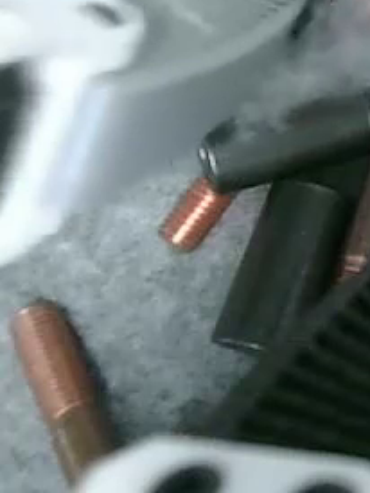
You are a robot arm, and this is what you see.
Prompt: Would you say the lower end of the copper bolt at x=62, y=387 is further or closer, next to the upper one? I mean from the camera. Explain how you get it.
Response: Ends: lower x=96, y=472; upper x=30, y=303
Axis, upper to lower (right, down, forward): (0.38, 0.74, -0.56)
Result: Closer

